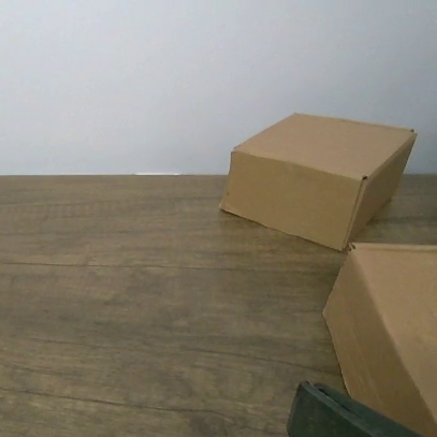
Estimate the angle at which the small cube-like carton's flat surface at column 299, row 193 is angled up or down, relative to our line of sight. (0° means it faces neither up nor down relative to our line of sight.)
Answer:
Down by 24 deg
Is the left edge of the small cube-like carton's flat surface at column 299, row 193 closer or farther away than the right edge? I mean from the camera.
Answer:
Farther away
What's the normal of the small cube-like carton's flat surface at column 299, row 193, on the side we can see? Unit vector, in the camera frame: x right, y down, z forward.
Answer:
(-0.52, 0.42, -0.74)
